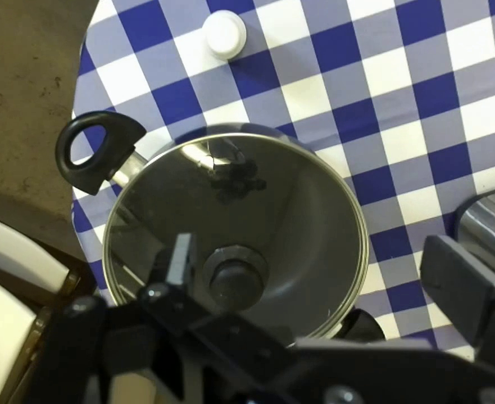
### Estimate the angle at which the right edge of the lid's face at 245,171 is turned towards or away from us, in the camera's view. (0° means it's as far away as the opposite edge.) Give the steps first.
Normal (right, down, forward): (0.02, 0.40, -0.92)
Result: Away by 1°.

